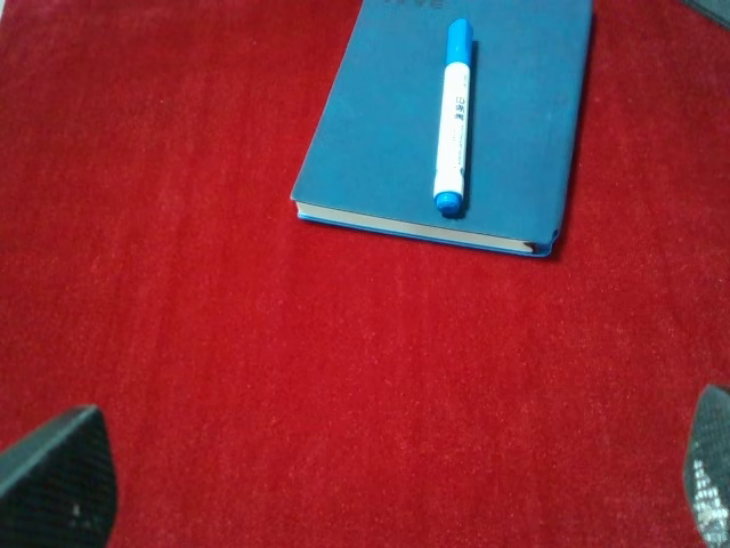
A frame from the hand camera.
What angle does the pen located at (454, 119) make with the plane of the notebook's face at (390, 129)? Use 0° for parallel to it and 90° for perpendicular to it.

1°

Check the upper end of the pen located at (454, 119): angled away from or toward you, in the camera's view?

away

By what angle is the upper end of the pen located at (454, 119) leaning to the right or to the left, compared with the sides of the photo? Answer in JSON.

{"direction": "right", "degrees": 4}

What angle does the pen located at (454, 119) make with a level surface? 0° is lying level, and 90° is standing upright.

0°

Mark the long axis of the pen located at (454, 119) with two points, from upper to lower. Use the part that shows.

(461, 18) and (447, 214)

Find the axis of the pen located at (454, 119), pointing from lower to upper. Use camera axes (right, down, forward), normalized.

x=0.12, y=-0.86, z=0.49

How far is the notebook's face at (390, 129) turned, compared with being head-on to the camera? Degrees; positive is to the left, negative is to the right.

3

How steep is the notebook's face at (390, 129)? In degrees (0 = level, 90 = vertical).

2°

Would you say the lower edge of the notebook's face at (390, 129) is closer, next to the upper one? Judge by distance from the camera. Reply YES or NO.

YES

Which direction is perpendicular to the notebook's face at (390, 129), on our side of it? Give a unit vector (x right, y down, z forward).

x=-0.07, y=-0.49, z=-0.87

